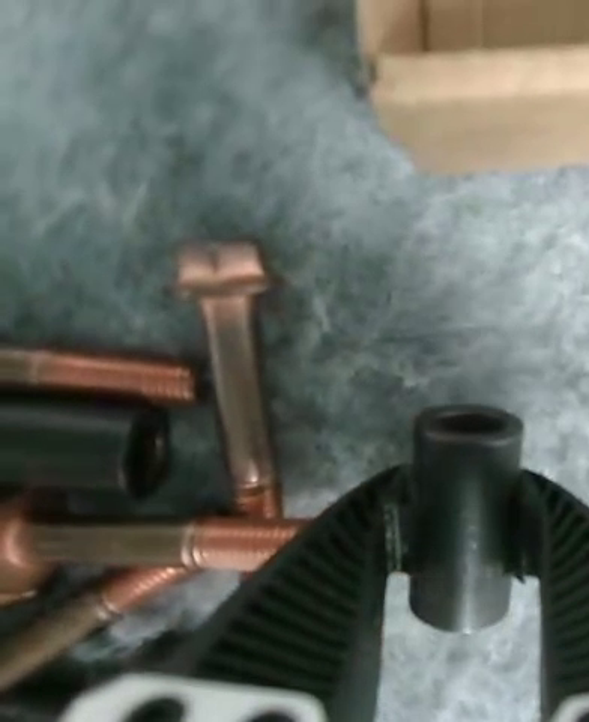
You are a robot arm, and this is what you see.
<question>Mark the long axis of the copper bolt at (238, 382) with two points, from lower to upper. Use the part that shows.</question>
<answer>(259, 520) and (217, 243)</answer>
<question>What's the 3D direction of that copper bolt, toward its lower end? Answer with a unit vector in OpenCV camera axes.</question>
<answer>(0.12, 0.97, 0.22)</answer>
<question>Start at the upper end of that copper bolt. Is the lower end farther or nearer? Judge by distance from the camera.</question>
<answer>Farther</answer>
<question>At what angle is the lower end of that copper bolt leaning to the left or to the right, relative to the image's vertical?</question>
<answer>Right by 9 degrees</answer>
